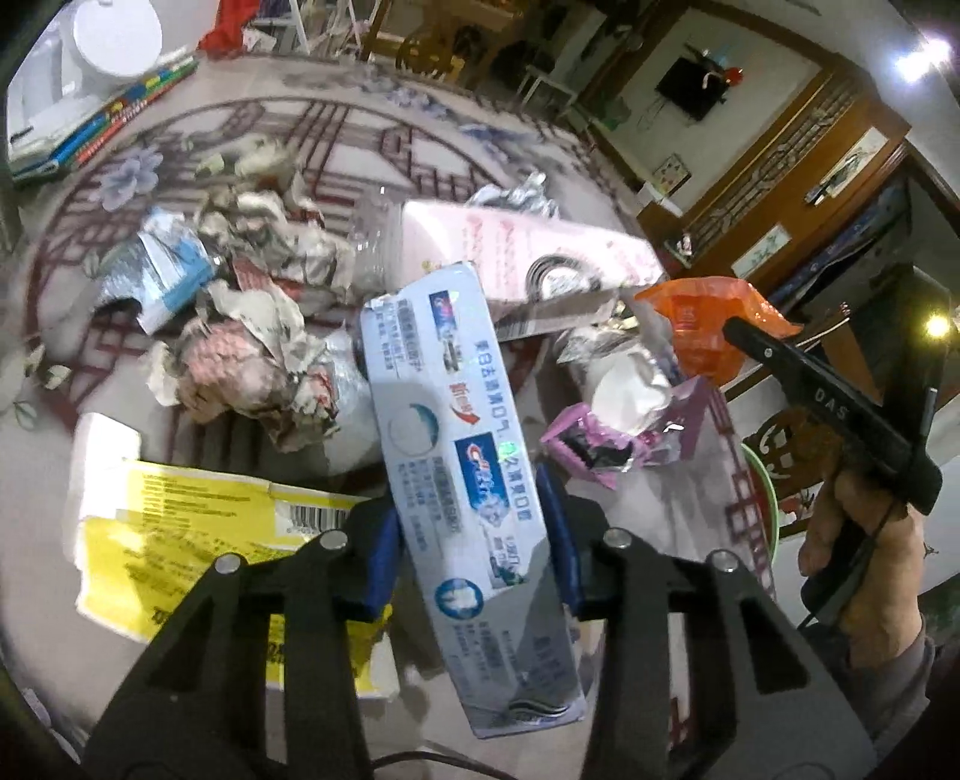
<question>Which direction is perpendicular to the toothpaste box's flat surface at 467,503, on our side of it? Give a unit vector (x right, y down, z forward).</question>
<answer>x=-0.15, y=-0.16, z=-0.98</answer>
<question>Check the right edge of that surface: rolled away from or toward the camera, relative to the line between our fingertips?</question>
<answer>Toward.</answer>
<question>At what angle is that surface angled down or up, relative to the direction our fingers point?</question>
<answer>27 degrees up.</answer>
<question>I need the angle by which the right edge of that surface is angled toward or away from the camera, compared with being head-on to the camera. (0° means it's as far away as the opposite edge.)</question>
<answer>11 degrees toward.</answer>
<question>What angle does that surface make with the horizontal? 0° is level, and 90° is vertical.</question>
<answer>39 degrees.</answer>
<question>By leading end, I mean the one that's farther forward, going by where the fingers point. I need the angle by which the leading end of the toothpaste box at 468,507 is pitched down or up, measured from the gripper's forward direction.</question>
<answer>61 degrees up.</answer>
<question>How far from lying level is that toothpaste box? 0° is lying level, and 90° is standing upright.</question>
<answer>11 degrees.</answer>
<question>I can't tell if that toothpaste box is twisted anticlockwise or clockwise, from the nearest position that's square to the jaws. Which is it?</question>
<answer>Anticlockwise.</answer>
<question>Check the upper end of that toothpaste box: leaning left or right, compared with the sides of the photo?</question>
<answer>Left.</answer>
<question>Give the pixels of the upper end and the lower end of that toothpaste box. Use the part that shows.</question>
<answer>419,271 and 527,734</answer>
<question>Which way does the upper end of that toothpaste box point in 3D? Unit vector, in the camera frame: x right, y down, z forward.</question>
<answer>x=-0.22, y=-0.96, z=0.19</answer>
